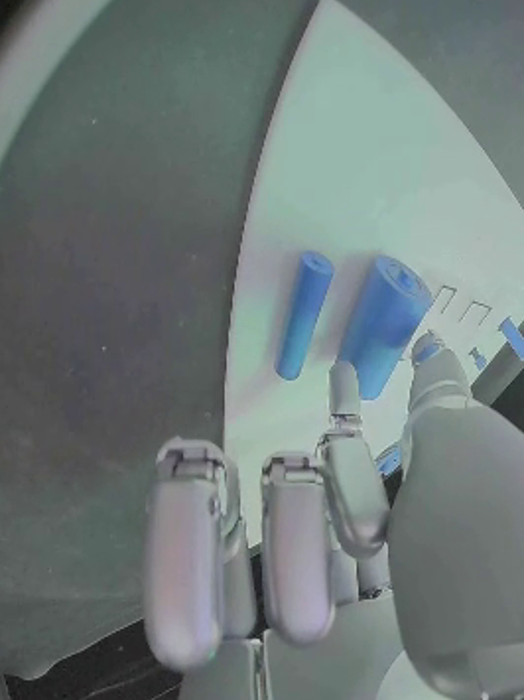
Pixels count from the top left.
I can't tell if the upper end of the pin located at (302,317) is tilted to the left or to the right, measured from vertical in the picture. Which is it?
Right.
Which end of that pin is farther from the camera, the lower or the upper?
Lower.
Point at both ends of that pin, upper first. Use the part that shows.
(320,254) and (287,380)
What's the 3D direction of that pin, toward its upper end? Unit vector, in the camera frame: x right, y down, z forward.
x=0.13, y=-0.75, z=-0.65
